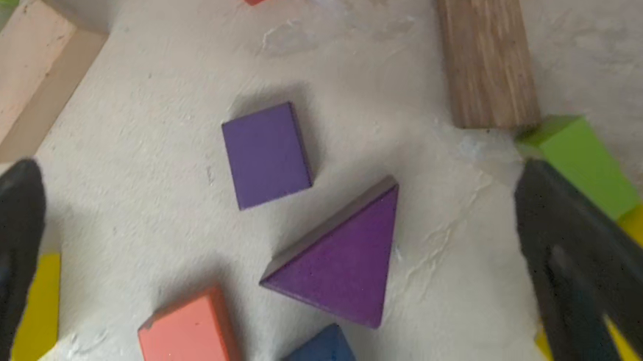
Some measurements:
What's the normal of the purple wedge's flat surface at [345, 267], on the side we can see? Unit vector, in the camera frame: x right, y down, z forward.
x=-0.08, y=0.12, z=-0.99

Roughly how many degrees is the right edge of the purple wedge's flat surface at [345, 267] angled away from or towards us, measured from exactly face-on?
2 deg towards us

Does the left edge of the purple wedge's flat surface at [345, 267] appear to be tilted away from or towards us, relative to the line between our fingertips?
away from us

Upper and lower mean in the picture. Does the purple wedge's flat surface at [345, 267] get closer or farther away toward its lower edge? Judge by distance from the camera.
farther away

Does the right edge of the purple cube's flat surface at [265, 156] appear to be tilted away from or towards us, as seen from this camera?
towards us

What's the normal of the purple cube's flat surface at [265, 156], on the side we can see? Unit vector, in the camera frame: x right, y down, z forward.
x=-0.07, y=0.14, z=-0.99

